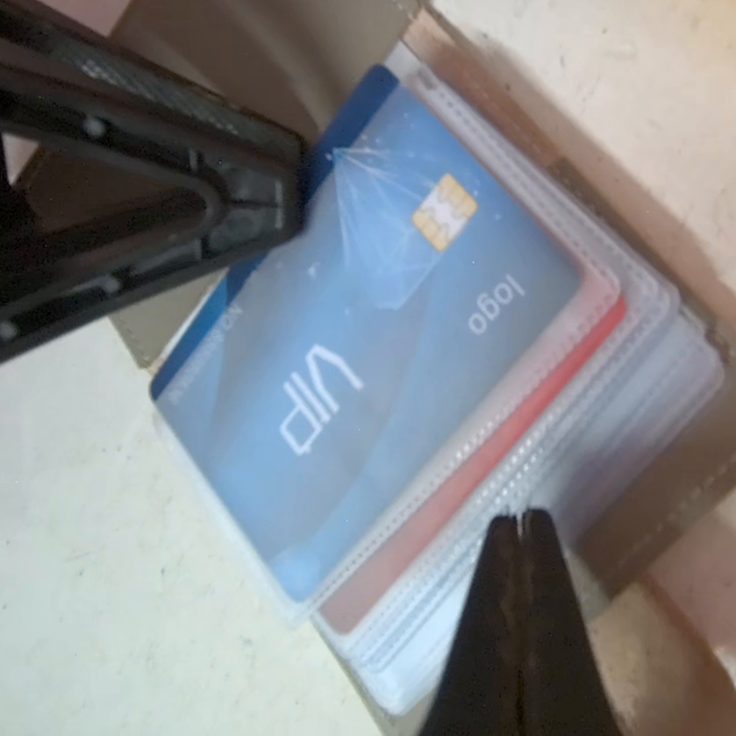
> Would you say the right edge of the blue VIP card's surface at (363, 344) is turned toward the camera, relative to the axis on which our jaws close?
Yep.
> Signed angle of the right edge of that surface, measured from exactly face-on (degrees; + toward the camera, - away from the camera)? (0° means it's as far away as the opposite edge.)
34
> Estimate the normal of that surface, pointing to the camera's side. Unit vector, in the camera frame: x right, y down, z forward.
x=-0.55, y=0.17, z=-0.82
